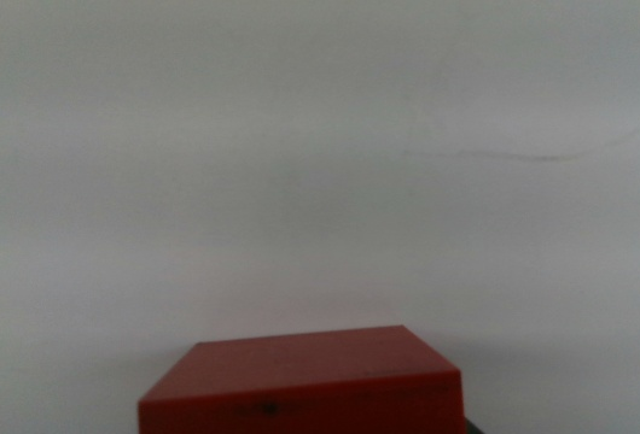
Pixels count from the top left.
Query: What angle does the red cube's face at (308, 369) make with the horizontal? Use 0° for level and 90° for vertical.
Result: 86 deg.
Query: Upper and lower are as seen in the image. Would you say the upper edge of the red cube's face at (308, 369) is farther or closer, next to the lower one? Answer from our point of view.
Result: Farther.
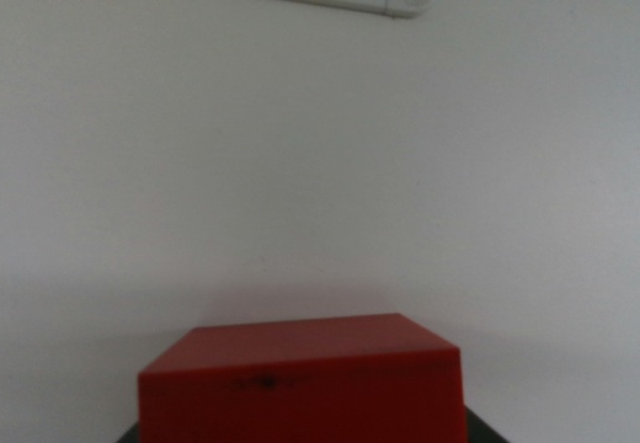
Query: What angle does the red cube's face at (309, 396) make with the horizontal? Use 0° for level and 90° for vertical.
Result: 10 deg.
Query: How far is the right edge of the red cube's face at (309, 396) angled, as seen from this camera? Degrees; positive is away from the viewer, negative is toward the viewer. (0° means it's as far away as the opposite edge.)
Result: 6
